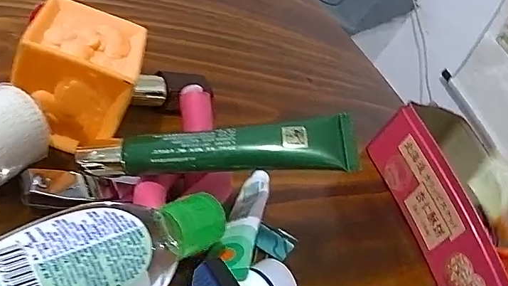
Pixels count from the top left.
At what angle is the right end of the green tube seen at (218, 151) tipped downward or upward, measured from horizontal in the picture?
5° upward
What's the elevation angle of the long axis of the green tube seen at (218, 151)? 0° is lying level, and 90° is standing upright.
37°
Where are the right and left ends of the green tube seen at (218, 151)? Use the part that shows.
(358, 138) and (76, 162)
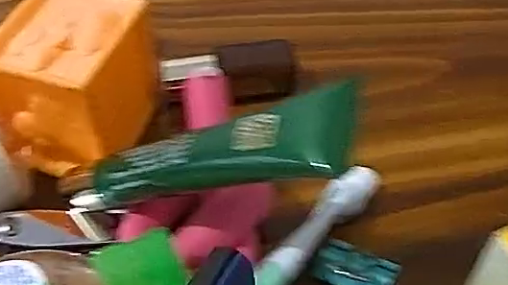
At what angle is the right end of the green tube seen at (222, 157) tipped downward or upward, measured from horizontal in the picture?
12° upward
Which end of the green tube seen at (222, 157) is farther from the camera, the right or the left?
The left end
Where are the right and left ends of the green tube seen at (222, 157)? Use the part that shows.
(369, 124) and (77, 189)
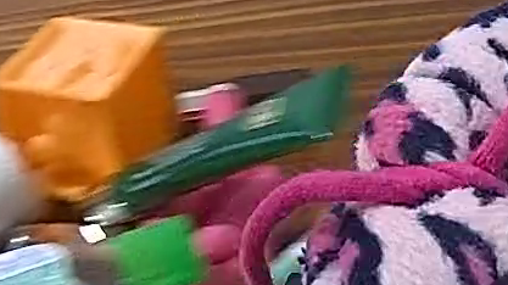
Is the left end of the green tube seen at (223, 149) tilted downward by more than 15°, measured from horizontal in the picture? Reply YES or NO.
YES
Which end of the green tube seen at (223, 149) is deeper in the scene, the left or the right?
The left end
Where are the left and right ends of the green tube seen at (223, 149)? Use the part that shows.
(87, 212) and (360, 88)
